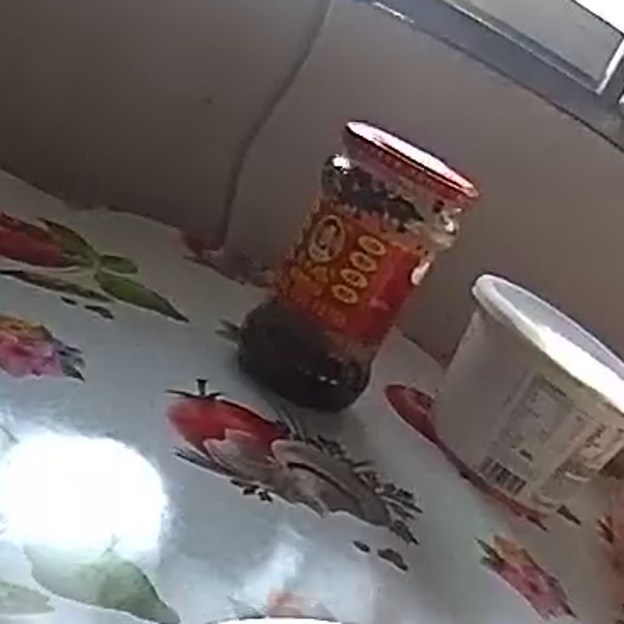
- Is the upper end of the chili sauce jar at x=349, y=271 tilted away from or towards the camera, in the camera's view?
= towards the camera
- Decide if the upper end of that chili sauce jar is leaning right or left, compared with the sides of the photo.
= right
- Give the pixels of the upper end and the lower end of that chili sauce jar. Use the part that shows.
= x=417, y=148 and x=280, y=396
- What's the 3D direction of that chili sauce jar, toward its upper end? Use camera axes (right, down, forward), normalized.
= (0.46, -0.84, -0.27)
